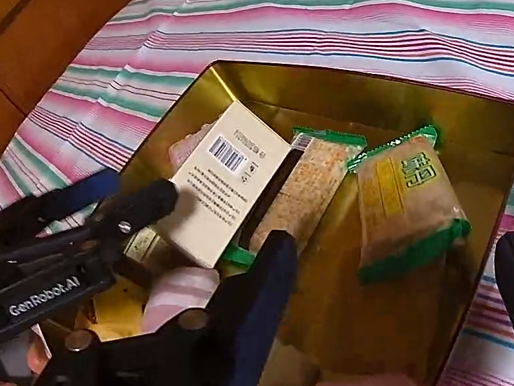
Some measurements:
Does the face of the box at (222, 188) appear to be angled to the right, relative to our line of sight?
Yes.
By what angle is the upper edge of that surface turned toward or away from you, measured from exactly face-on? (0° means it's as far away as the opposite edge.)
Away from me by 8 deg.
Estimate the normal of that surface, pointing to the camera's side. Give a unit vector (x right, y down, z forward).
[0.32, -0.12, -0.94]
